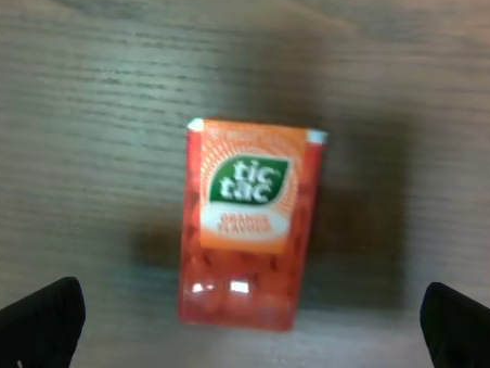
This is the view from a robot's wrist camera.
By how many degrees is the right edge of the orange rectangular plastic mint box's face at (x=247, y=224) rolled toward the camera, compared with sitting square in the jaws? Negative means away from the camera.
-2
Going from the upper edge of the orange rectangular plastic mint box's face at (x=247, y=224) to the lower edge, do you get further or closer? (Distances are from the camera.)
further
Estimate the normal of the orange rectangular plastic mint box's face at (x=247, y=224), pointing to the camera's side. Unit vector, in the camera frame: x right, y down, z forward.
(-0.03, 0.23, -0.97)
